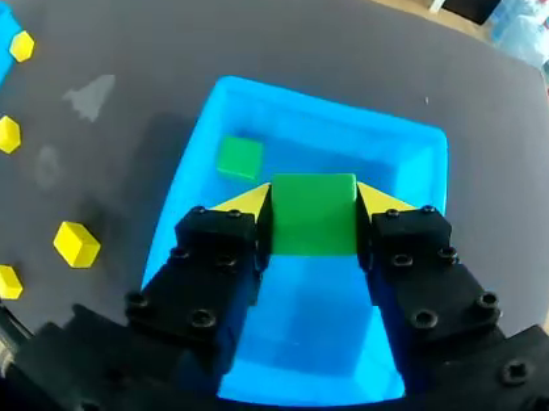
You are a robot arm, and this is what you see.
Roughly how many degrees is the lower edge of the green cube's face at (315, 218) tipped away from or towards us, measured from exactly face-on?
4 degrees away
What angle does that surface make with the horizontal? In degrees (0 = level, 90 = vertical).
10 degrees
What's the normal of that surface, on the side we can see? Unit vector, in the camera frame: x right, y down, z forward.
x=-0.16, y=0.02, z=-0.99
